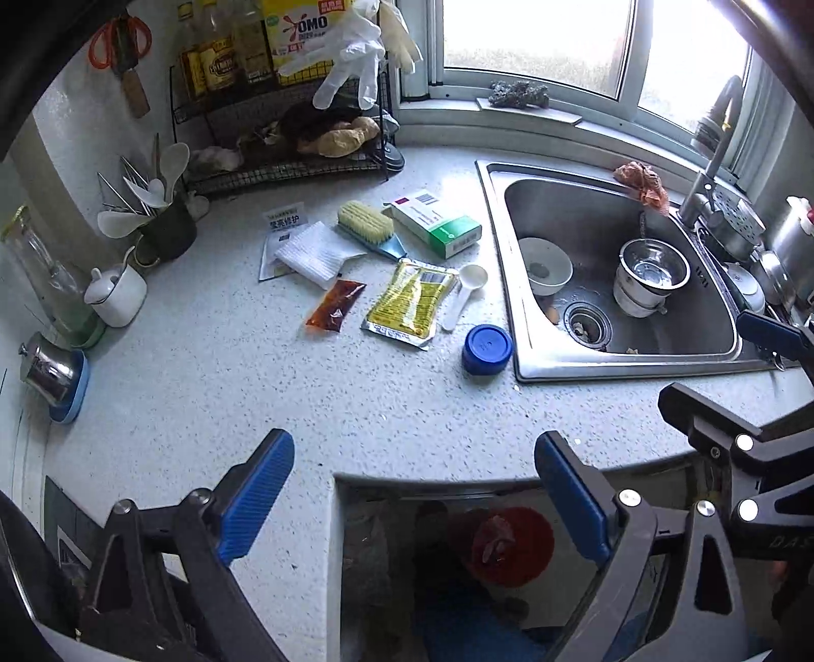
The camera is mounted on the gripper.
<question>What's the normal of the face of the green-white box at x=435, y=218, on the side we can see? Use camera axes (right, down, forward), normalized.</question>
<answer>x=-0.09, y=-0.54, z=-0.84</answer>
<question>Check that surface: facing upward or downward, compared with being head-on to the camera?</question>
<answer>Up</answer>
